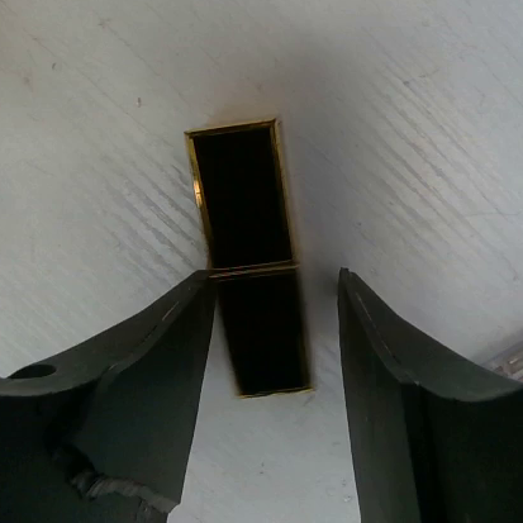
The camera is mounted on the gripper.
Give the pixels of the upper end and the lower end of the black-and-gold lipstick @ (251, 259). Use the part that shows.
(224, 125) and (279, 395)
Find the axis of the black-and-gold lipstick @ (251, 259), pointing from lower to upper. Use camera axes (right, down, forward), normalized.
(-0.19, -0.93, -0.33)
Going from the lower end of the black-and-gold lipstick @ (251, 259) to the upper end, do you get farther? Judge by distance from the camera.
No.
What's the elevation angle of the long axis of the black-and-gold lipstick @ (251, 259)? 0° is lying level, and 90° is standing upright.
1 degree.
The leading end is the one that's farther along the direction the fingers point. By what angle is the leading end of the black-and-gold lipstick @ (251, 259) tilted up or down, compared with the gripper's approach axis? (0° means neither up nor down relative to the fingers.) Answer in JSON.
{"direction": "up", "degrees": 55}
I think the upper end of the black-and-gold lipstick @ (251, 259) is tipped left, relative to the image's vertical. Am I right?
Yes.
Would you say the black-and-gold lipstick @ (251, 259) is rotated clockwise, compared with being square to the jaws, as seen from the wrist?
No.
